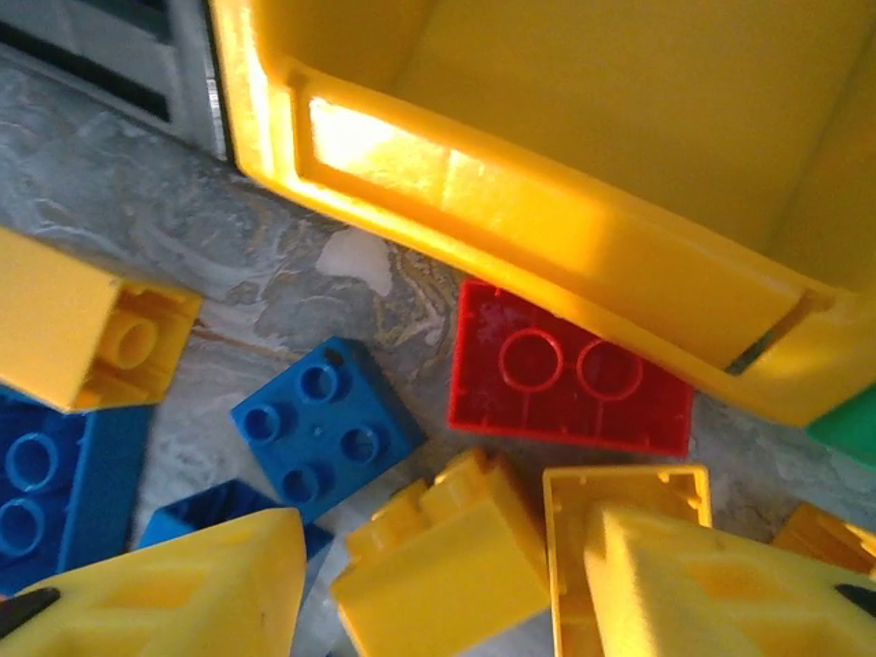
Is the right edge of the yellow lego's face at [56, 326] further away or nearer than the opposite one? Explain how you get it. Normal (right, down, forward): x=-0.15, y=-0.07, z=-0.99
Result: Nearer.
